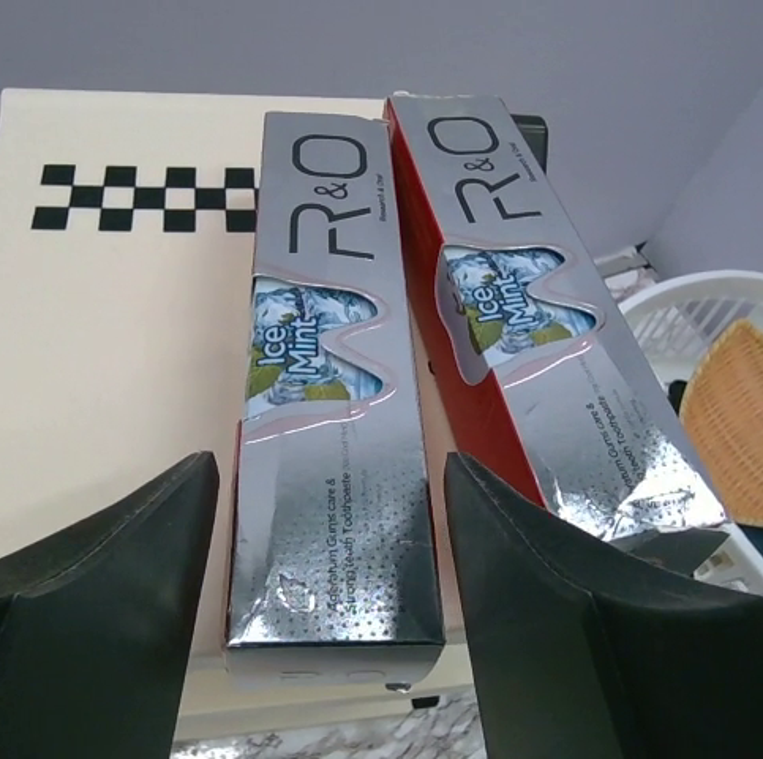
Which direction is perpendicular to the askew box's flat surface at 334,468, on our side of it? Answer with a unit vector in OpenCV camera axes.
x=0.15, y=-0.61, z=-0.78
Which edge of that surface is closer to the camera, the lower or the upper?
lower
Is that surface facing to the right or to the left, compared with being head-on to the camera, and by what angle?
6° right
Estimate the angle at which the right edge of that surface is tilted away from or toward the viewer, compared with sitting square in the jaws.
7° away
